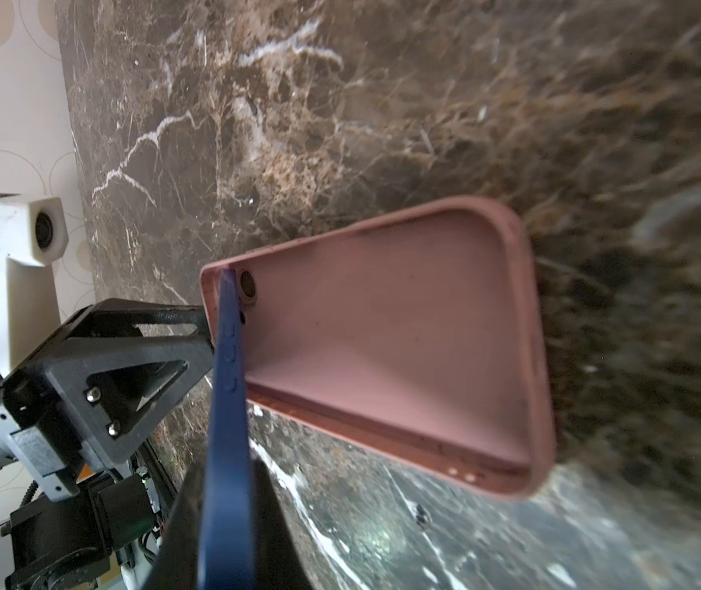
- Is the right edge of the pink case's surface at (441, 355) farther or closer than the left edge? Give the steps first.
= Normal (right, down, forward): [-0.60, 0.15, -0.79]
Result: Closer
